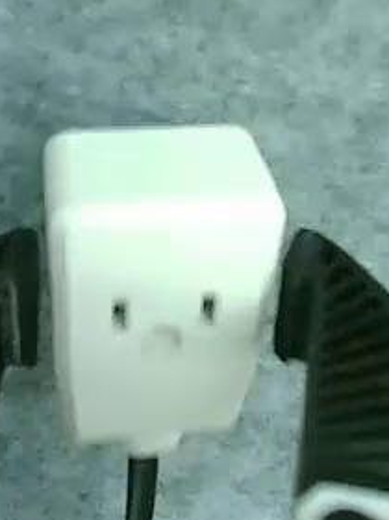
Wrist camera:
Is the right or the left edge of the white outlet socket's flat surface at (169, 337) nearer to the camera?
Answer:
The left edge.
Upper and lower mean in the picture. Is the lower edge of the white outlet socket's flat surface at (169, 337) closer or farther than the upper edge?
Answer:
Farther.
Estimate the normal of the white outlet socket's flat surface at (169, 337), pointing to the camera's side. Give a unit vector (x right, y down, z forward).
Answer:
[0.15, 0.64, -0.75]
